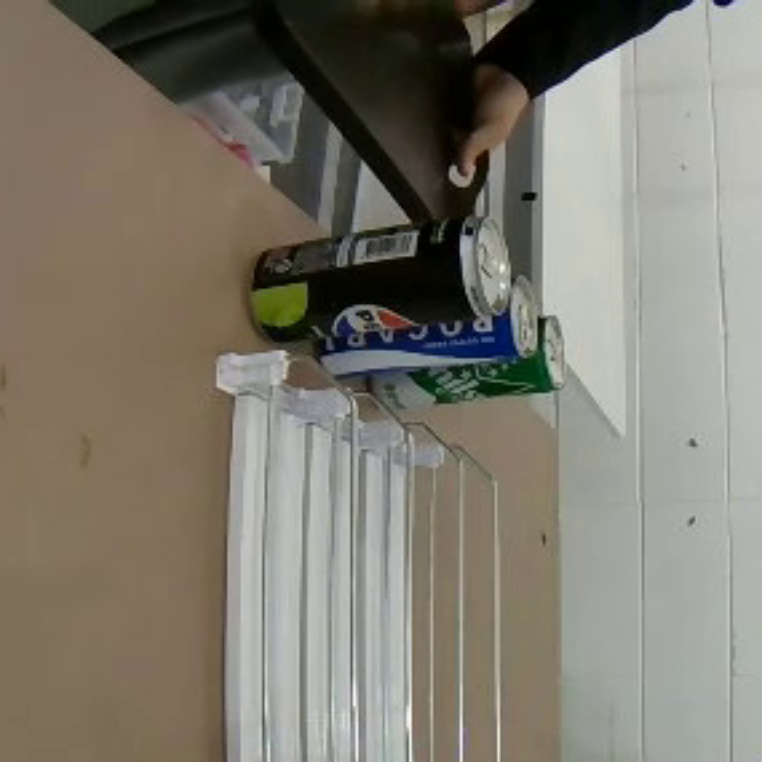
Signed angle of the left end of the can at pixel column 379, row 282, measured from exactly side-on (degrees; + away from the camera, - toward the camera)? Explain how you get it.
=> Ends: left column 251, row 302; right column 508, row 266
Axis, right to left (right, down, forward): [-0.92, 0.09, 0.39]
Result: 23
